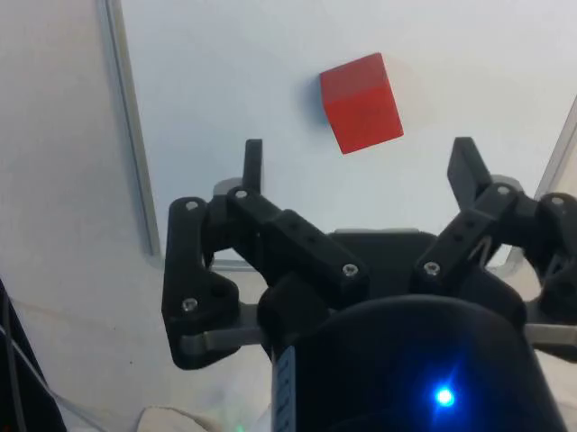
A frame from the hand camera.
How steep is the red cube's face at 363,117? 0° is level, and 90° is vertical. 5 deg
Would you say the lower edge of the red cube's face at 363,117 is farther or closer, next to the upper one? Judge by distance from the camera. farther
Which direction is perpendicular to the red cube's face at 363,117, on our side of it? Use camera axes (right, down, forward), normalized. x=-0.06, y=0.72, z=-0.69
